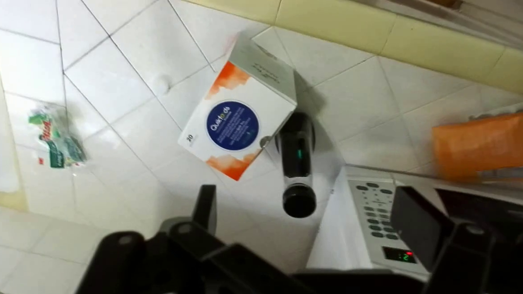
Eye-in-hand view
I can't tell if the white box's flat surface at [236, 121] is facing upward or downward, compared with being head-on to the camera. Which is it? down
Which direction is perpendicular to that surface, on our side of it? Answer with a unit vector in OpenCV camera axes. (-0.06, 0.47, -0.88)
